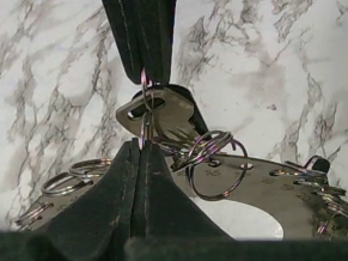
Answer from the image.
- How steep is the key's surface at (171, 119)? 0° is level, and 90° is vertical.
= 75 degrees
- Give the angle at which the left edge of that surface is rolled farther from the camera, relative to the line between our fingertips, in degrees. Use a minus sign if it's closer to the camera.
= -4
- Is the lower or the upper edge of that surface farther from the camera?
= the lower edge
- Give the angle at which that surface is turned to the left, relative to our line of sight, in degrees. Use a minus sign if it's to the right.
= -5
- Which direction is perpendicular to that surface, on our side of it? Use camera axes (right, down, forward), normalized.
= (0.08, 0.60, -0.80)
